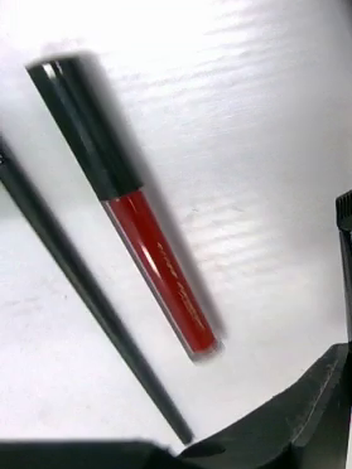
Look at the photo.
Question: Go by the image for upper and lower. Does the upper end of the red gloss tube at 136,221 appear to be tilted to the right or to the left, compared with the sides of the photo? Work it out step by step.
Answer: Ends: upper 51,60; lower 205,354
Result: left

